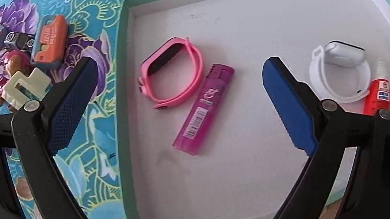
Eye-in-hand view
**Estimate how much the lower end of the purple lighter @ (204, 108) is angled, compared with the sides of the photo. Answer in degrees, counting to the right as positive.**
-25

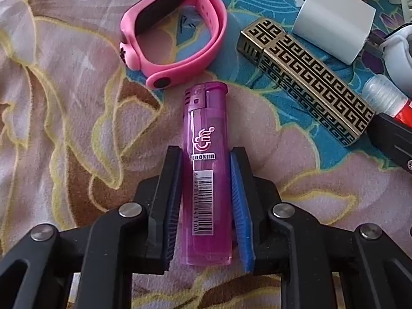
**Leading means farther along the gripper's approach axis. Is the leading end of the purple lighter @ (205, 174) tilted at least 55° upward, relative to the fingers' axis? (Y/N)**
N

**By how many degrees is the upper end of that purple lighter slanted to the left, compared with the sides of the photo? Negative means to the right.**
0

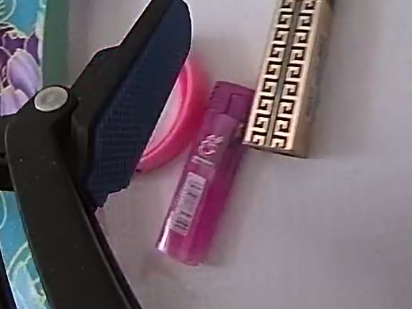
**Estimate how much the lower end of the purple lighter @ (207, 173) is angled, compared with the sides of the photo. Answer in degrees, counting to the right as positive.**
-18

